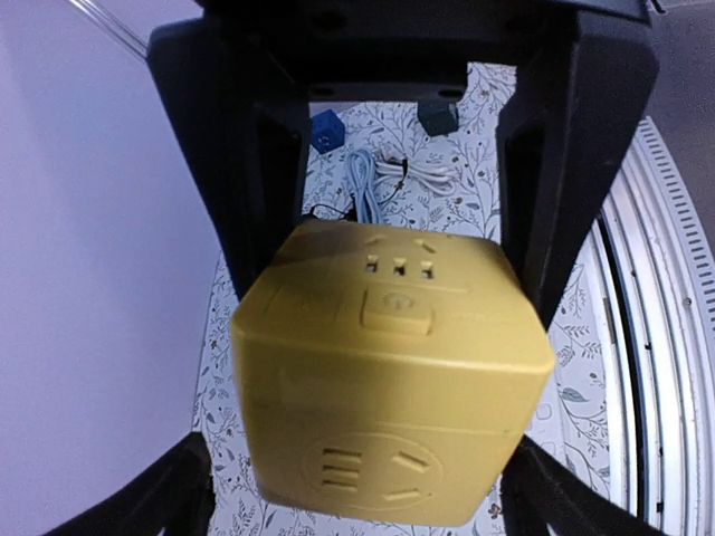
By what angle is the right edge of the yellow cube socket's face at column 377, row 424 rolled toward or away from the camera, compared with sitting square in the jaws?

Toward the camera by 7°.

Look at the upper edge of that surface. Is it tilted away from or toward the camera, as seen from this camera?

Toward the camera.

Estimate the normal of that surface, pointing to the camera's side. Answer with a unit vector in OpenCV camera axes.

[-0.12, 0.42, -0.90]

